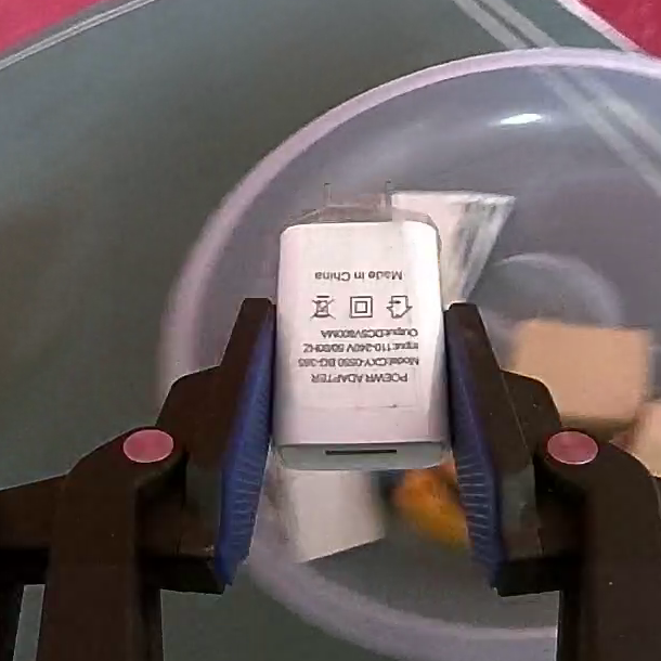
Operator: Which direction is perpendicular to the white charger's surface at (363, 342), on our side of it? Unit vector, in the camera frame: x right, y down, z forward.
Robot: (-0.07, -0.30, -0.95)
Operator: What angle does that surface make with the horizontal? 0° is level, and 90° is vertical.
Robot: 21 deg
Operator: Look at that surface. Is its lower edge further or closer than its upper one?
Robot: closer
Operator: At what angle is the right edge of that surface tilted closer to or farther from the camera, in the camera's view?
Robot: closer by 1 deg
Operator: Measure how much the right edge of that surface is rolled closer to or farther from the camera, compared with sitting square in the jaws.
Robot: closer by 2 deg
